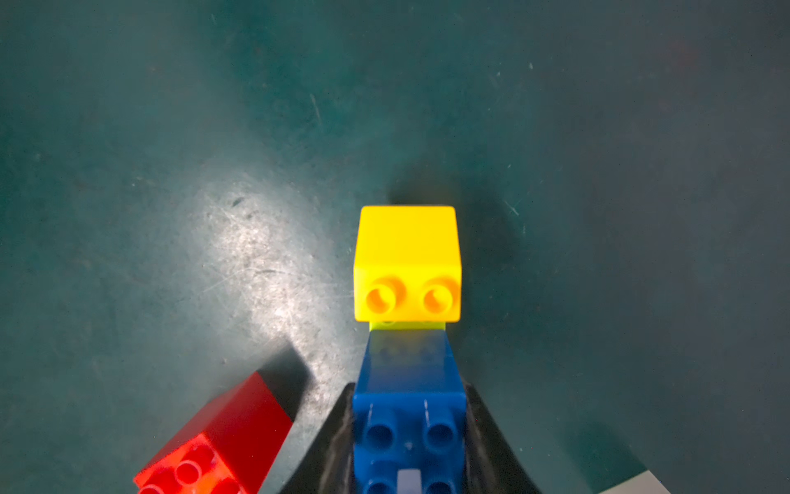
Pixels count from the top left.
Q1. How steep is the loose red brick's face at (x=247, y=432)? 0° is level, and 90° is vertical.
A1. 89°

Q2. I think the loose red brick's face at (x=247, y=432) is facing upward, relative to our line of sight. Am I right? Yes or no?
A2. yes

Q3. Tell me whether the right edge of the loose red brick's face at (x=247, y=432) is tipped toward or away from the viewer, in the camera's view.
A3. away from the viewer

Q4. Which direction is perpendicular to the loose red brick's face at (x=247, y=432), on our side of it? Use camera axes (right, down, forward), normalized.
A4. [0.84, -0.55, -0.06]

